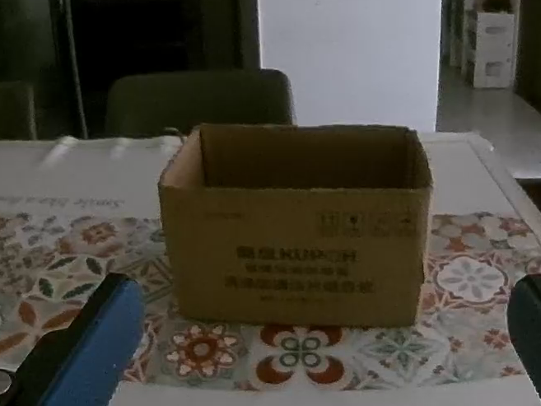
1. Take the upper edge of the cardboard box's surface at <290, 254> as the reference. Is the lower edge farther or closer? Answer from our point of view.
Farther
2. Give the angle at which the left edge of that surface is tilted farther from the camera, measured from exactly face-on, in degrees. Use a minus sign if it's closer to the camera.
8
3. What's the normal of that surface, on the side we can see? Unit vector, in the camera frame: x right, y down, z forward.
x=-0.15, y=0.50, z=-0.85
